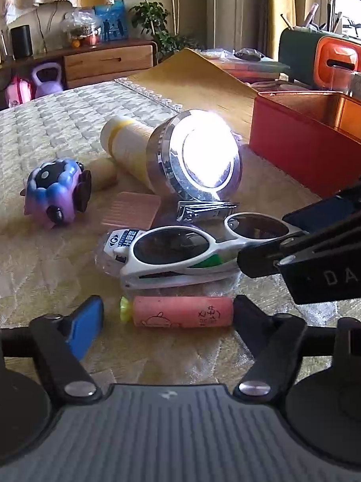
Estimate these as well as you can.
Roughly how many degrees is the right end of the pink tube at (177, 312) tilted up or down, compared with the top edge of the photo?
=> 0 deg.
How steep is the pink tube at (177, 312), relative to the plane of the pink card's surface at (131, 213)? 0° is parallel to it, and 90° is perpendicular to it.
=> 8 deg.
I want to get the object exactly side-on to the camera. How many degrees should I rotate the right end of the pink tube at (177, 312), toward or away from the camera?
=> Turn it toward the camera by 1 deg.
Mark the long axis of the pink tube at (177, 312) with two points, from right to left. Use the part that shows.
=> (234, 312) and (120, 311)
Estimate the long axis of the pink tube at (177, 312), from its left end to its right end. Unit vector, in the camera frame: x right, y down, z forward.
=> [1.00, 0.01, 0.03]
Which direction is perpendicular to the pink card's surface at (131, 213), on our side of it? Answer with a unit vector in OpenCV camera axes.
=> [-0.11, -0.74, -0.67]
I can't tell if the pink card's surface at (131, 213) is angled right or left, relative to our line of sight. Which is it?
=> Left.
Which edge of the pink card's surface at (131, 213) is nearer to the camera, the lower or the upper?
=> Lower.
